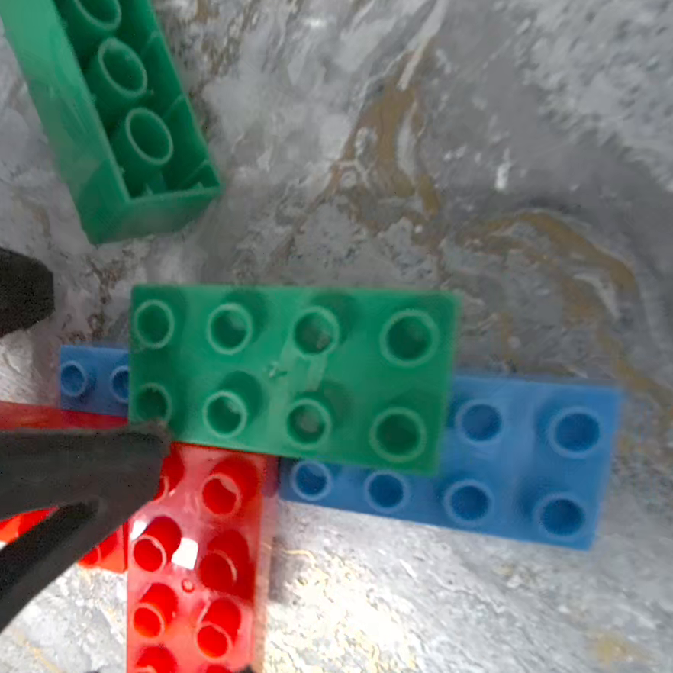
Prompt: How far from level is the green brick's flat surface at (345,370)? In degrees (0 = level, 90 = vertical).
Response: 6°

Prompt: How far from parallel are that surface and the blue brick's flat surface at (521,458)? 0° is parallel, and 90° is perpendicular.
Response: 7°

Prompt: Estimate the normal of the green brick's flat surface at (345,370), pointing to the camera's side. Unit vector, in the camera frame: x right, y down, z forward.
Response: [-0.13, -0.02, -0.99]

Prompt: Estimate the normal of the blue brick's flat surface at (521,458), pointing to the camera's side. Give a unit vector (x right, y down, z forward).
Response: [-0.02, 0.01, -1.00]

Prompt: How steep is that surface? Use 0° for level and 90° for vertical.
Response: 3°

